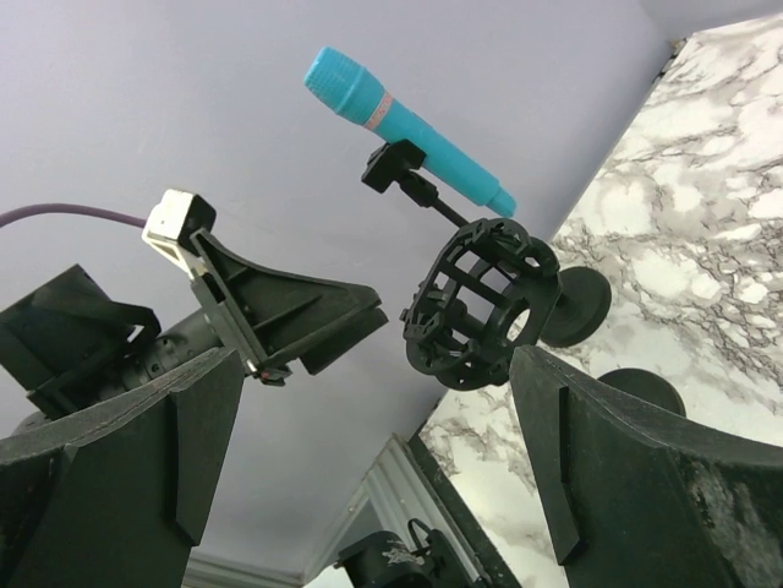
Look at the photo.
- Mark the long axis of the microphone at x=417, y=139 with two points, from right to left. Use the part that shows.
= x=515, y=210 and x=313, y=63
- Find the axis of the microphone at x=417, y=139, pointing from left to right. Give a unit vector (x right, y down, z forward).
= x=0.81, y=0.45, z=0.39
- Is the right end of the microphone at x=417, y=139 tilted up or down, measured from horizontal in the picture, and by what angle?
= Down by 36°
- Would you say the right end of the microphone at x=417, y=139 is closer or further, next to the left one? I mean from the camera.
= Further
